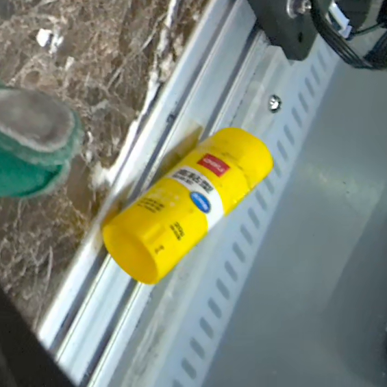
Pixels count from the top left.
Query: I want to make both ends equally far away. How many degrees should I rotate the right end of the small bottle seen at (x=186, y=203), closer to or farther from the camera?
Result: turn it 41° closer to the camera
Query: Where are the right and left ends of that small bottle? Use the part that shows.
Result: (x=256, y=137) and (x=120, y=266)
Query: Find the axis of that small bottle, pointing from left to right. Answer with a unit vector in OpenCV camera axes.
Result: x=0.51, y=-0.54, z=0.66
